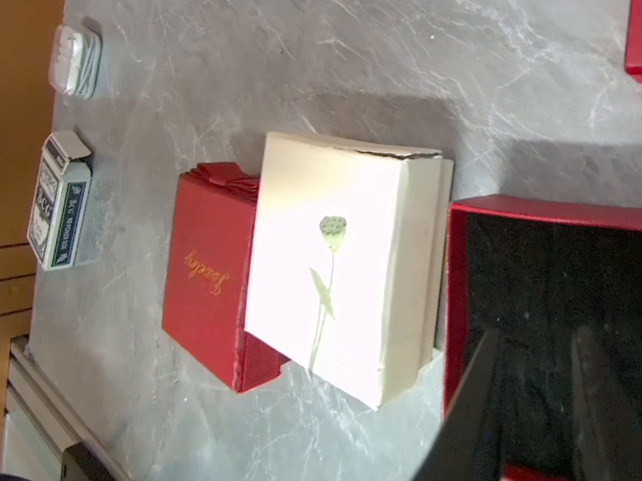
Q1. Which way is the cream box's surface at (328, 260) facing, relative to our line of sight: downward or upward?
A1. Downward.

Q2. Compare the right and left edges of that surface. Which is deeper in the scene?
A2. The left edge.

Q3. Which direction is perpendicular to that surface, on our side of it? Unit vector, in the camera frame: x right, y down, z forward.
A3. [-0.80, 0.12, -0.58]

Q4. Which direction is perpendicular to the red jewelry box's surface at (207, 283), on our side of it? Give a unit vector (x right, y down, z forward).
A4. [-0.82, 0.12, -0.55]

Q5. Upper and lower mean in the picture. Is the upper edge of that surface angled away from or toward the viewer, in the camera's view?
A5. Toward the viewer.

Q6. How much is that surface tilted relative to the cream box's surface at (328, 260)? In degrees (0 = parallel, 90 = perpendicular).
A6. 2°.

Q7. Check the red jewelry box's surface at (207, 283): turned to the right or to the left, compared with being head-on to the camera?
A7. To the left.

